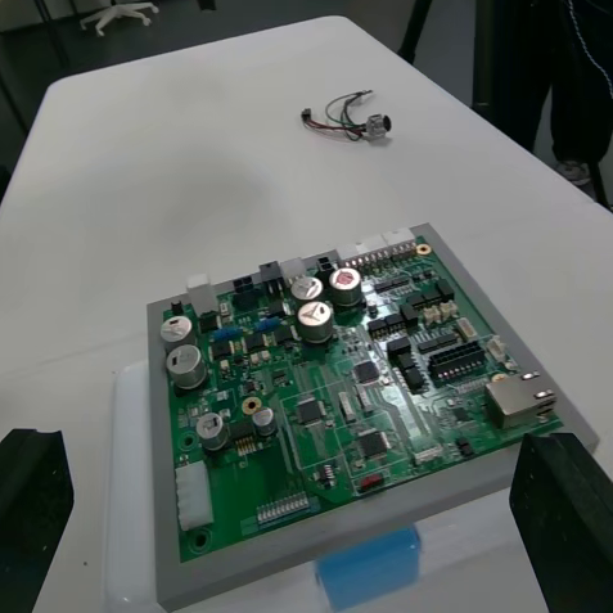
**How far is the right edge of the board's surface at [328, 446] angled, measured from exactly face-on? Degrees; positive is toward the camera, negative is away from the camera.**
6

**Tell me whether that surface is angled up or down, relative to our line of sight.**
up

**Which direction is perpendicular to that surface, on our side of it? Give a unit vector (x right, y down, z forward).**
(-0.13, -0.64, -0.75)

